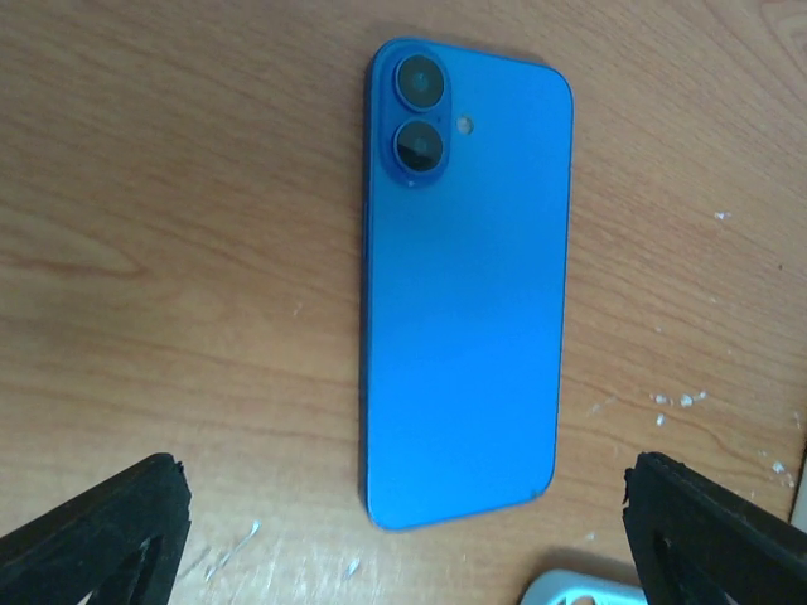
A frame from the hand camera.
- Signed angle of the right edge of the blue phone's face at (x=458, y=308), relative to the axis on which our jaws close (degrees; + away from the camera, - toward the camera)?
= 24
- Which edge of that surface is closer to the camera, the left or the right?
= Left.
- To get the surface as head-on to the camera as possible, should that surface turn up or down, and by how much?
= Turn it up by 7°.
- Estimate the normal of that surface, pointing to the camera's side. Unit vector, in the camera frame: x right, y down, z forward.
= (0.39, 0.10, -0.91)
